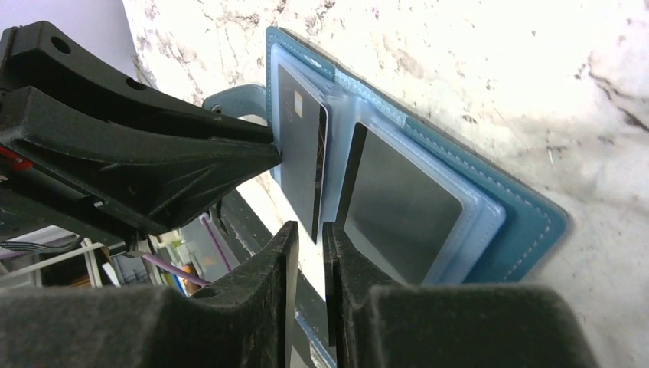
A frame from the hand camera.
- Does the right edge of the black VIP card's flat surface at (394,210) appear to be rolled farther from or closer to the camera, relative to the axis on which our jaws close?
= Closer to the camera
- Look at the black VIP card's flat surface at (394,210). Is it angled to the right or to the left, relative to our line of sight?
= To the left
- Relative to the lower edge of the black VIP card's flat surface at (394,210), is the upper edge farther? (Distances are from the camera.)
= No
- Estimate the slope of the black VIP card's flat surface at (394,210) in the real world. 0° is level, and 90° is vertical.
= 1°
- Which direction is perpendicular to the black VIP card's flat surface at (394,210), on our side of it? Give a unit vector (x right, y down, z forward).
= x=-0.81, y=0.30, z=-0.50
